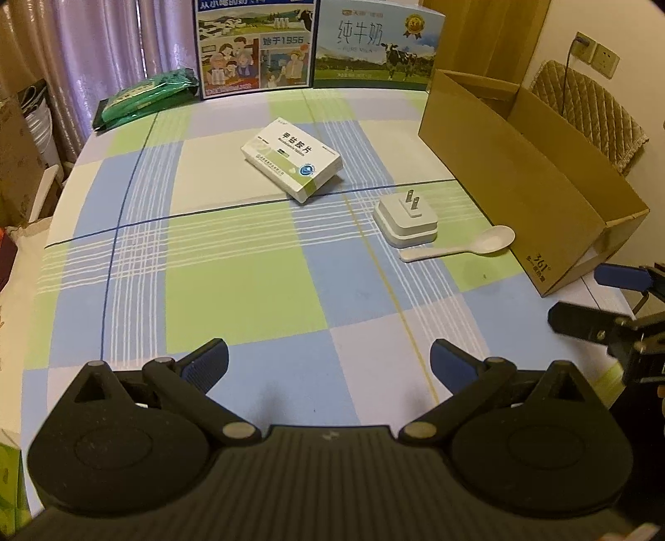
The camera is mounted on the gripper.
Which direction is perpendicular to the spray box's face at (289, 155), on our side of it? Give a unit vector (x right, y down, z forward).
[-0.15, -0.33, -0.93]
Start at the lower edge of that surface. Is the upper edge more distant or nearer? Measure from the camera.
more distant
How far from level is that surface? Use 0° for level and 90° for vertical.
21 degrees
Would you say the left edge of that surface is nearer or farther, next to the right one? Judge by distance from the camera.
farther
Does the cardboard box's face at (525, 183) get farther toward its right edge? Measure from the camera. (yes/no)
no
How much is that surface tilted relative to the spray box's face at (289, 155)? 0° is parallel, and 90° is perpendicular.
74 degrees
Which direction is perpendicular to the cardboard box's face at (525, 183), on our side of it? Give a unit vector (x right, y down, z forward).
[-0.95, 0.23, -0.23]
